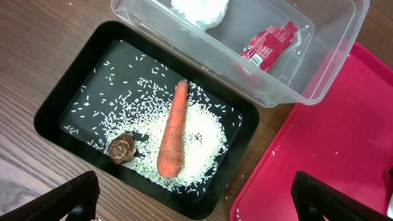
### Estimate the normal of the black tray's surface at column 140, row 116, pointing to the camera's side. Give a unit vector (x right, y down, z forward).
x=0.15, y=-0.09, z=-0.98

